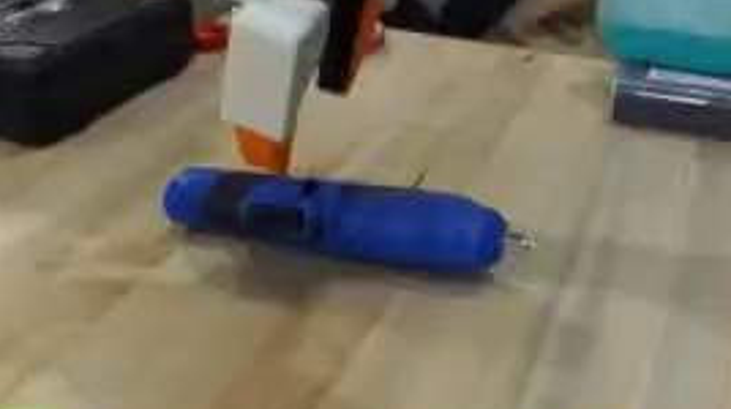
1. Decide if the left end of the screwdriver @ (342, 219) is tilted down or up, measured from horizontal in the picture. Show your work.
Ends: left (164, 192); right (518, 246)
Result: up
